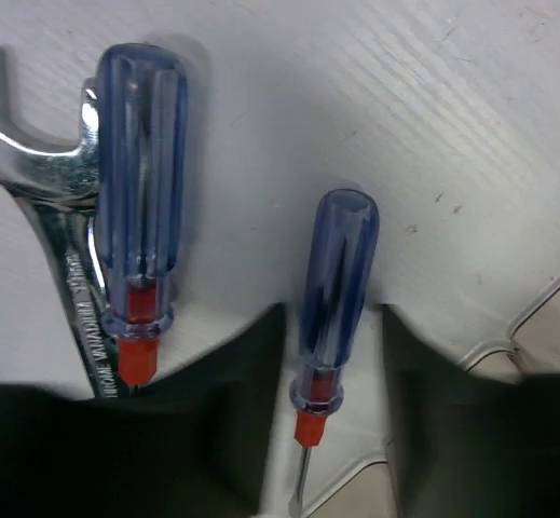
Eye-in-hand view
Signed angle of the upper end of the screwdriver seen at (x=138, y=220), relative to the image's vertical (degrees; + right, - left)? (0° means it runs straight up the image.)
1

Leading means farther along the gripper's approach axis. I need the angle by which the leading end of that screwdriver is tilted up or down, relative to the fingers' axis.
64 degrees up.

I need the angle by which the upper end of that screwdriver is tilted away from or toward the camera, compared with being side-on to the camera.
26 degrees toward.

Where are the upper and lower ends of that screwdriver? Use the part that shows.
(x=143, y=43) and (x=135, y=386)

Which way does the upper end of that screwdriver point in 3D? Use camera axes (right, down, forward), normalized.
(0.16, -0.89, -0.43)

